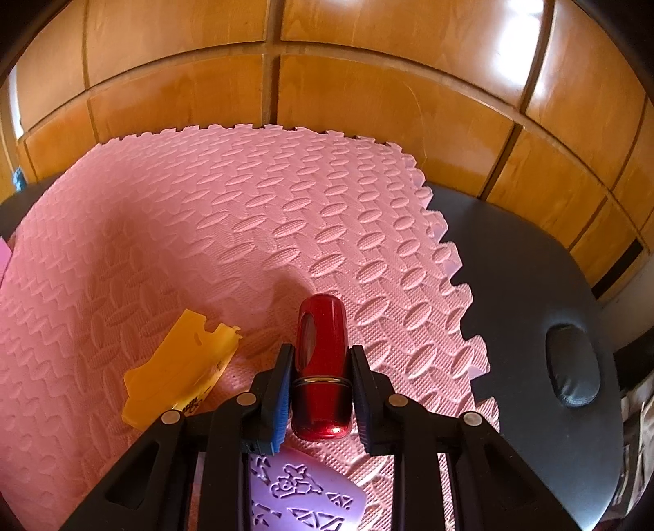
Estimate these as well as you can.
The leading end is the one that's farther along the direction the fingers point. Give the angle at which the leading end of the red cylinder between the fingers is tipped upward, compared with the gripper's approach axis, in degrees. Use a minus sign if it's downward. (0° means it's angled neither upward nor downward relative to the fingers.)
40
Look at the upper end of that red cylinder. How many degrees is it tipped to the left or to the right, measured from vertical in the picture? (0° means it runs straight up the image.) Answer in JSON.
{"direction": "right", "degrees": 1}
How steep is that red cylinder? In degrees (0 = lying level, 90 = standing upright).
0°
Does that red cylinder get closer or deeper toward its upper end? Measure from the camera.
deeper
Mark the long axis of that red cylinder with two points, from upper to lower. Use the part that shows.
(322, 293) and (319, 441)
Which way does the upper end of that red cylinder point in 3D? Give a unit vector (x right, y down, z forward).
x=0.01, y=-0.77, z=0.64
